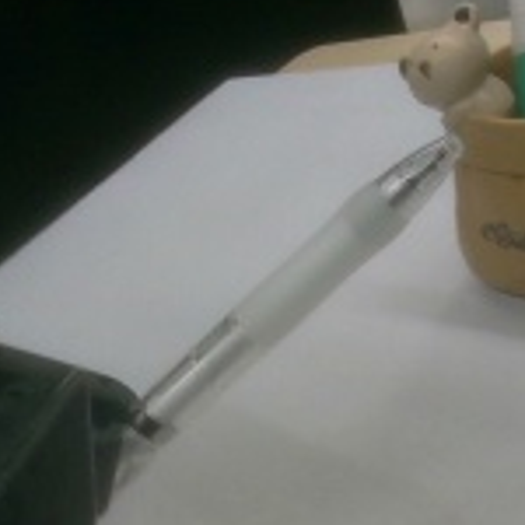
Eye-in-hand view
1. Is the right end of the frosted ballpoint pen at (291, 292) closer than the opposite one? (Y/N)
Y
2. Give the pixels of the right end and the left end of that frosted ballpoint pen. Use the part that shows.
(458, 142) and (132, 436)
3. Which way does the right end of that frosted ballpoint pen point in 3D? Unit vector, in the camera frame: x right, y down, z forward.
x=0.69, y=-0.65, z=-0.31
